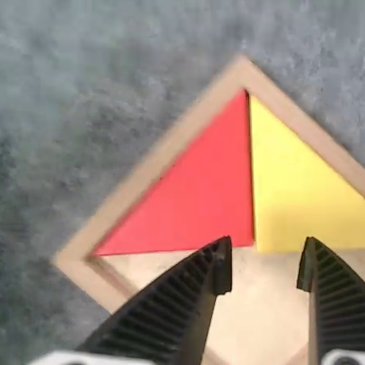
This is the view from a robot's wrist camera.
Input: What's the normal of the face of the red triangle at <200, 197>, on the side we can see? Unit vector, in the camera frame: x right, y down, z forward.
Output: [-0.17, 0.04, -0.98]
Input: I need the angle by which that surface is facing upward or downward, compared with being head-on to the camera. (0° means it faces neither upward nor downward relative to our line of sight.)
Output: Down by 5°.
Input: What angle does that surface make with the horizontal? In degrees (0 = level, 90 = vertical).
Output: 1°.
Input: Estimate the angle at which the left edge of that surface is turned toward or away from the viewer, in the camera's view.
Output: Away by 7°.
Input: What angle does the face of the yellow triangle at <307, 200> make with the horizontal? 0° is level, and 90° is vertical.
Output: 2°.
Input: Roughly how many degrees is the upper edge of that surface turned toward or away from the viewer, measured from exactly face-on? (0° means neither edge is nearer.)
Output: Toward by 5°.
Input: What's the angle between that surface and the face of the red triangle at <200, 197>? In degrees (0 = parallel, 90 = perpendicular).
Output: 2°.
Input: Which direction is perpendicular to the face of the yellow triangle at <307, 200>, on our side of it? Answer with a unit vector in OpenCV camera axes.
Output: [-0.15, 0.03, -0.99]
